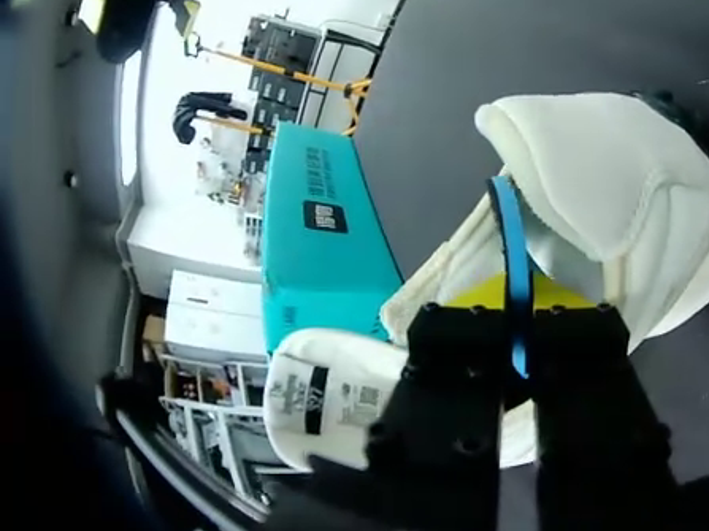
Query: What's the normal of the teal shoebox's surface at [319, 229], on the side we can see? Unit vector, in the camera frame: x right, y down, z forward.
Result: x=0.21, y=-0.70, z=-0.68
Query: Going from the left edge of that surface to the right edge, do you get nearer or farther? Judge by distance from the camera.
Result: Farther.
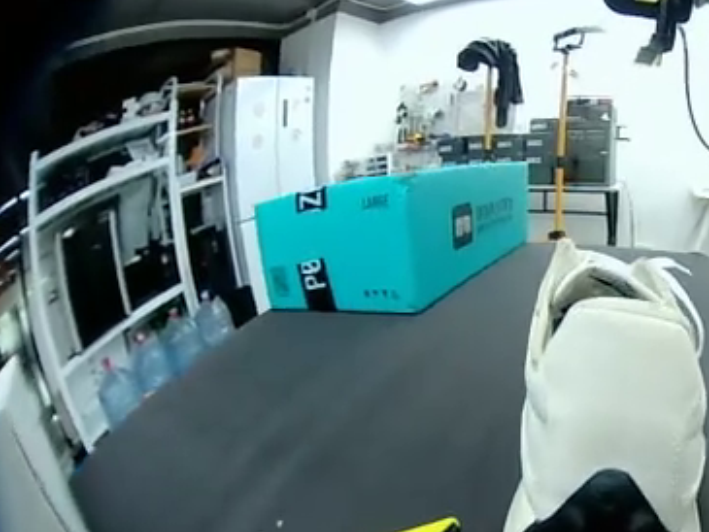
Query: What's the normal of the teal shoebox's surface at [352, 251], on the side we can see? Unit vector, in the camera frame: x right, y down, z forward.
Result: x=-0.63, y=0.28, z=-0.73
